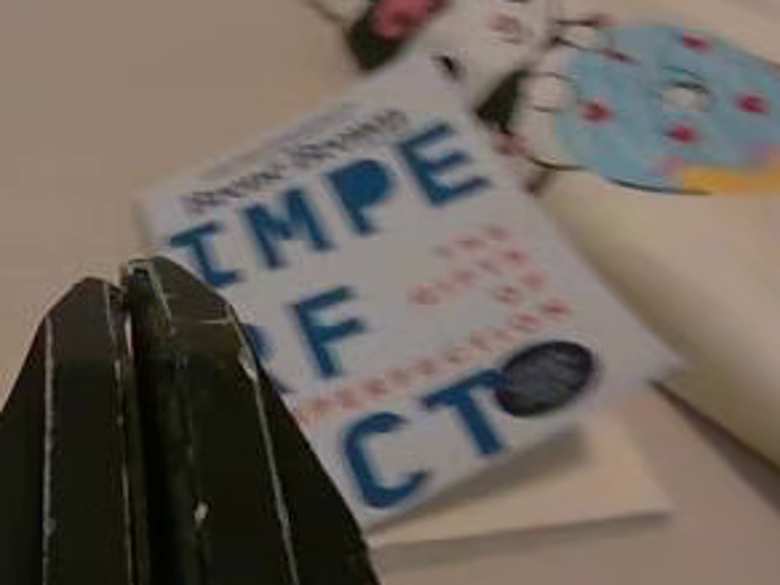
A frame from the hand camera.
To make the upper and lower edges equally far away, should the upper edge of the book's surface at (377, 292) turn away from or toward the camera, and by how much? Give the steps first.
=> Normal (right, down, forward): (-0.18, -0.62, -0.76)
Result: Turn it 39 deg toward the camera
